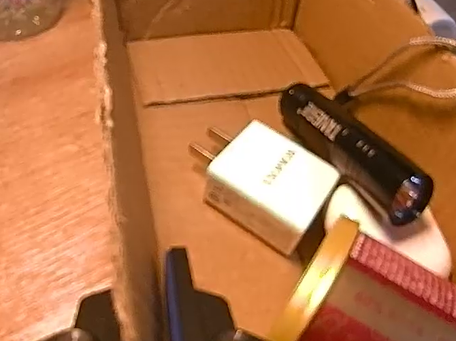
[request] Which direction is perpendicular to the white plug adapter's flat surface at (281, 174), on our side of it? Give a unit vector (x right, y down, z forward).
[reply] x=0.12, y=-0.58, z=-0.80
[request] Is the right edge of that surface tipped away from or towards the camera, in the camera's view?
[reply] away from the camera
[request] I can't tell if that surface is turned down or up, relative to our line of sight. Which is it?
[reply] up
